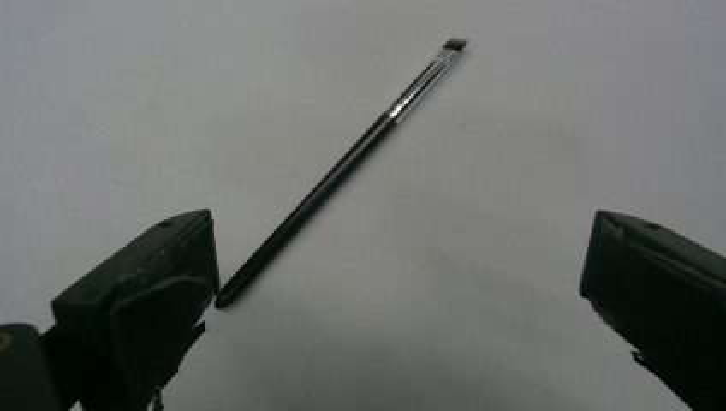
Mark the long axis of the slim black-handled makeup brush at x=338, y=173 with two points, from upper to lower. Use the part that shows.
x=463, y=37 and x=216, y=307
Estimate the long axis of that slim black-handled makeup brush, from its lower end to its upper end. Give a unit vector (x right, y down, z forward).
x=0.67, y=-0.74, z=0.09
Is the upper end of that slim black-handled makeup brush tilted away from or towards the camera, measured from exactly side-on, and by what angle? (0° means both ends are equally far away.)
away by 8 deg
